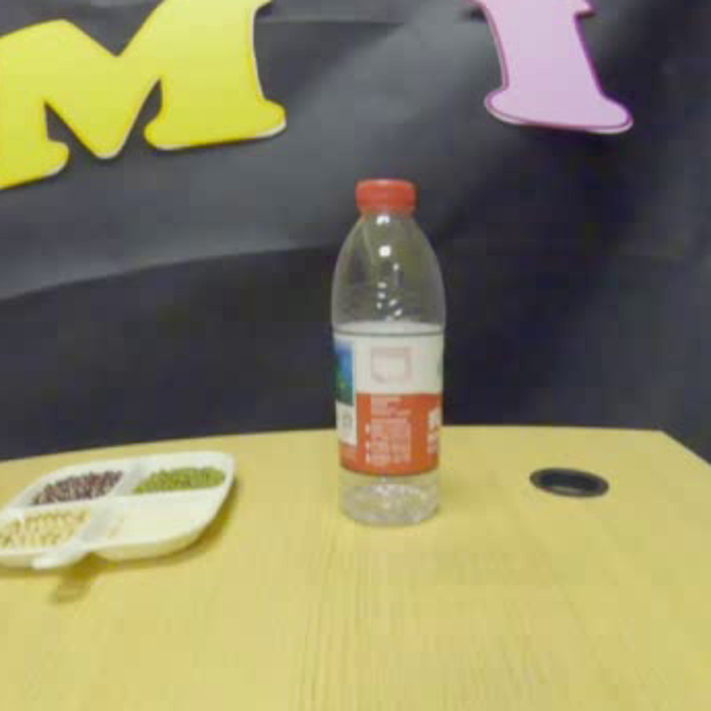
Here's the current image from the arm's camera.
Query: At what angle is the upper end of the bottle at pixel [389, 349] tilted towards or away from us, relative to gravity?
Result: 5 degrees away
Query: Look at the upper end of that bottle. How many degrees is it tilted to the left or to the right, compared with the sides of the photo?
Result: 1 degree left
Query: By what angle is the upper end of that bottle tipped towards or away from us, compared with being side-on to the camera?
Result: 4 degrees towards
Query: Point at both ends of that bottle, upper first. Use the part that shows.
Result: [384, 180] and [390, 524]
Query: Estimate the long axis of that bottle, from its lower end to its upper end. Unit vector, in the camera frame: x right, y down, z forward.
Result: [-0.02, -1.00, -0.07]
